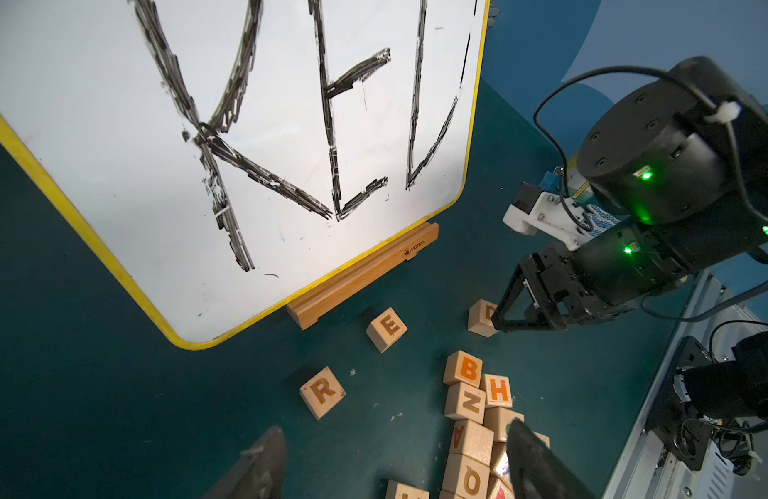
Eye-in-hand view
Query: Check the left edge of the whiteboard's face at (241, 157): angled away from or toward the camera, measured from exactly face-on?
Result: toward the camera
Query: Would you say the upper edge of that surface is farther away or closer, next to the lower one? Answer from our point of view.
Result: closer
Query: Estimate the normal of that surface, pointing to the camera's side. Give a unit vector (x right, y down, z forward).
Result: [0.64, 0.43, -0.64]
